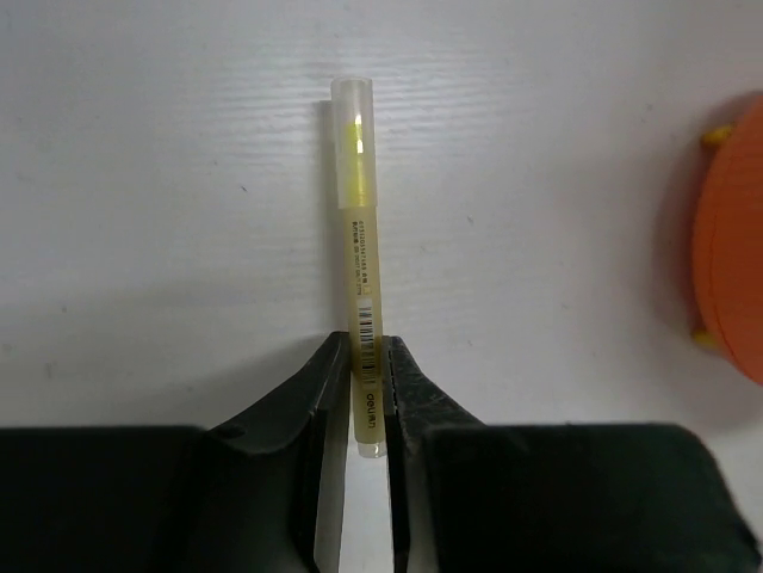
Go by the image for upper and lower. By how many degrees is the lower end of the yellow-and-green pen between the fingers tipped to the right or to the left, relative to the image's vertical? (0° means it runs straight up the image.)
Right by 3 degrees

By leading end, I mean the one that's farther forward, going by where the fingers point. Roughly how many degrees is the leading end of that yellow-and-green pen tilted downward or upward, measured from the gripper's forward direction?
Up by 46 degrees

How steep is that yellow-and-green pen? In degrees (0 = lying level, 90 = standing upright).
2 degrees

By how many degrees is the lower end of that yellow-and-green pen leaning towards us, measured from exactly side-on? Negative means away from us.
-5

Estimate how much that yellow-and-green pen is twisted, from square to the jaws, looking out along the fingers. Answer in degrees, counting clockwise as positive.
-3

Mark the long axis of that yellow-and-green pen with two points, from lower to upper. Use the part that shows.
371,457 and 351,77

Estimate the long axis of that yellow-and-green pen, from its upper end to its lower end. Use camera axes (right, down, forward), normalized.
x=0.05, y=0.99, z=0.10

